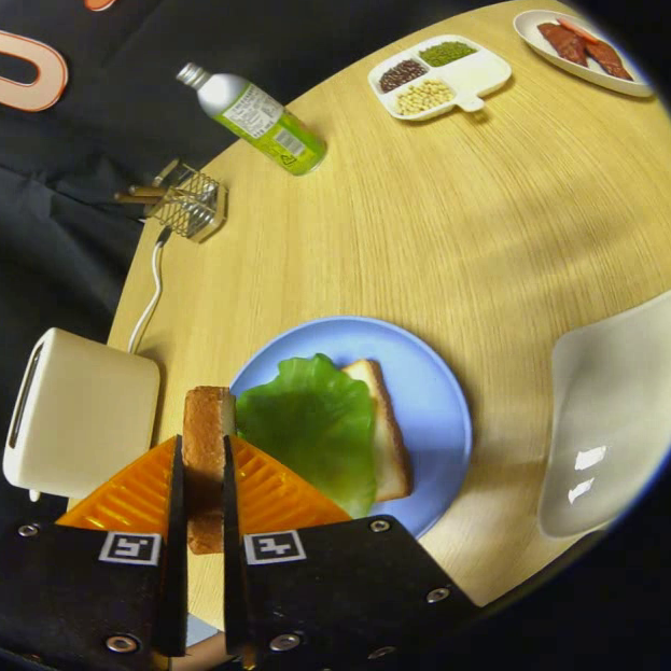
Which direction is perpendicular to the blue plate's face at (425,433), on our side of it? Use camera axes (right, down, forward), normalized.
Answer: [-0.61, -0.23, -0.76]
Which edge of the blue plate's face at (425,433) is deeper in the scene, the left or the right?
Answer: Left
